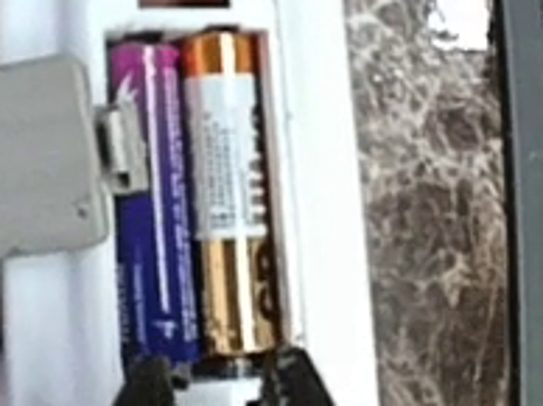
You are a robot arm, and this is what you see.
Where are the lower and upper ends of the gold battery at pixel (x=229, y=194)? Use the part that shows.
(x=244, y=356) and (x=215, y=31)
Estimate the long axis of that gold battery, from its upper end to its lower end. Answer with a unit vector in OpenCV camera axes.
(0.10, 1.00, 0.02)
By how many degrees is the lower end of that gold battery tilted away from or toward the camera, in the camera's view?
away by 1 deg
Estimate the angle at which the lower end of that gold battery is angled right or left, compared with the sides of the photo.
right by 5 deg
